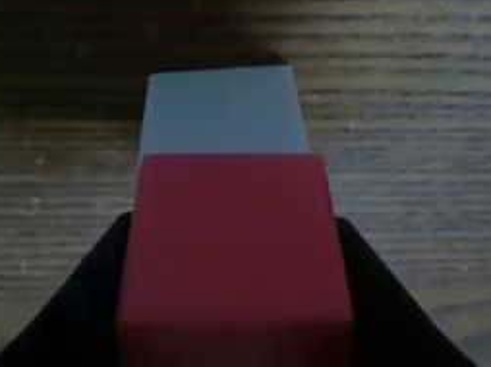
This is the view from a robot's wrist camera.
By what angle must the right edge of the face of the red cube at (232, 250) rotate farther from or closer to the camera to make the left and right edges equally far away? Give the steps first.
Normal (right, down, forward): x=0.01, y=-0.69, z=-0.72
Result: 0°
